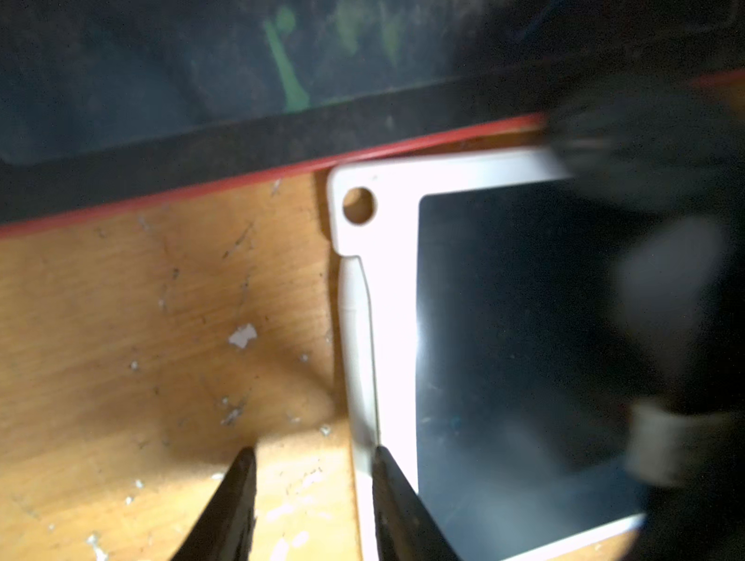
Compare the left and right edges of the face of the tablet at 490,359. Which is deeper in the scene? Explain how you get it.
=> Normal (right, down, forward): x=0.36, y=0.32, z=-0.88
Result: The right edge
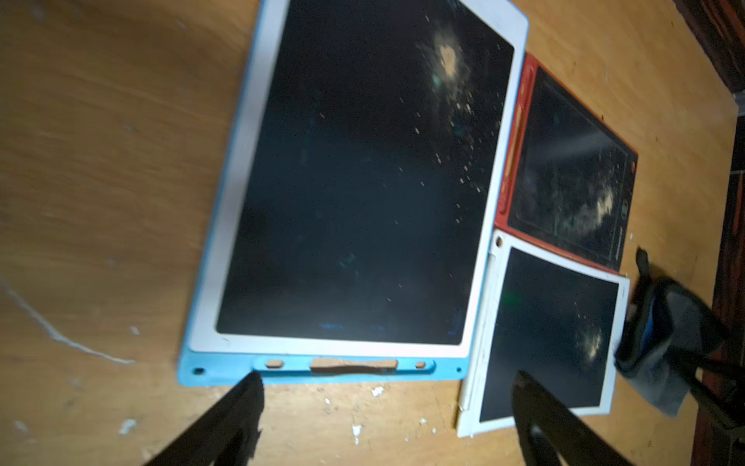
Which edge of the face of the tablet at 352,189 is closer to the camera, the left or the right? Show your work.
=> Normal (right, down, forward): x=0.42, y=0.05, z=-0.90
Result: The left edge
